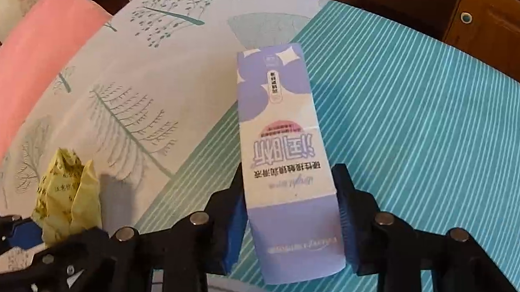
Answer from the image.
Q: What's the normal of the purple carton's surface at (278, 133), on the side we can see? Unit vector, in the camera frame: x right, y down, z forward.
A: [-0.21, -0.43, -0.87]
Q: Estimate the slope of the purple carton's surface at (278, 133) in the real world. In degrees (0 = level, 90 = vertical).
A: 2 deg.
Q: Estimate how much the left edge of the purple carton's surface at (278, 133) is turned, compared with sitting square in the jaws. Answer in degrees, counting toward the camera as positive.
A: -6
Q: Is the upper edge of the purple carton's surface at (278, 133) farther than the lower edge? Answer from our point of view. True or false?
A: True.
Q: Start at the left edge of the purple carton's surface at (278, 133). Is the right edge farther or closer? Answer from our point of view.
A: Closer.
